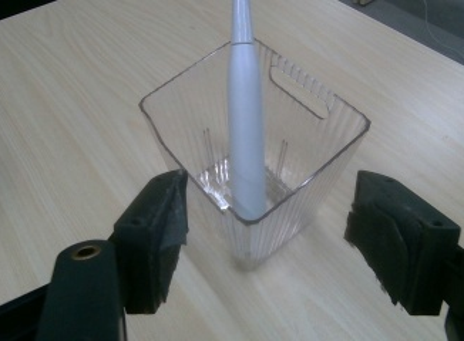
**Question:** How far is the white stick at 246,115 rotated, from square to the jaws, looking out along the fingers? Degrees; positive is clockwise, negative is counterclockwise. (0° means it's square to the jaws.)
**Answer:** -3

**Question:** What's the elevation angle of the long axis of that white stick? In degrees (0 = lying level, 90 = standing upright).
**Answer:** 43°

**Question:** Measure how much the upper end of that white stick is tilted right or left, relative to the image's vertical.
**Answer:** Left by 3°

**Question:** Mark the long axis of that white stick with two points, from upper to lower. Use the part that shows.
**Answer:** 240,0 and 251,219

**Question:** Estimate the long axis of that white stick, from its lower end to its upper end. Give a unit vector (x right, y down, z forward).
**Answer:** [-0.06, -0.98, -0.17]

